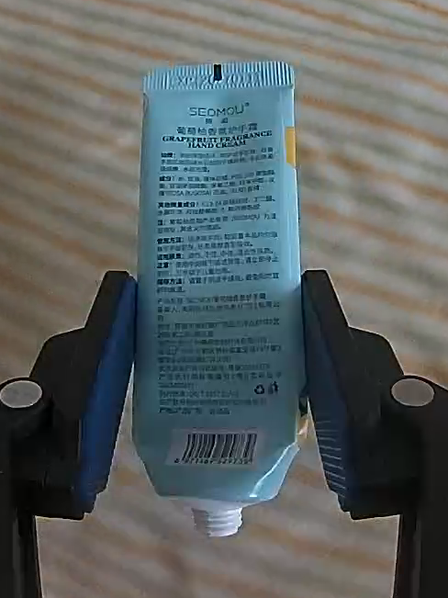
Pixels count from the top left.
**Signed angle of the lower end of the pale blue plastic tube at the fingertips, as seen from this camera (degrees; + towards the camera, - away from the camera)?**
13

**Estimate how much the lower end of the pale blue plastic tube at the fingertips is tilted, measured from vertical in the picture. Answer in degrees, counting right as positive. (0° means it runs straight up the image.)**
-1

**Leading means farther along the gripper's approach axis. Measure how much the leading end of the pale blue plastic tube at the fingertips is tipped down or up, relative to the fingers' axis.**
48 deg up

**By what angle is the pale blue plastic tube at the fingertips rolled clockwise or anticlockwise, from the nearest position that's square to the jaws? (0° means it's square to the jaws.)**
1 deg clockwise

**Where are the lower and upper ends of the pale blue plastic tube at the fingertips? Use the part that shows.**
x=214, y=536 and x=221, y=61

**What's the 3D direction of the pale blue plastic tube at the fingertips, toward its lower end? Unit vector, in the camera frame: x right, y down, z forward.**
[-0.01, 0.98, -0.19]

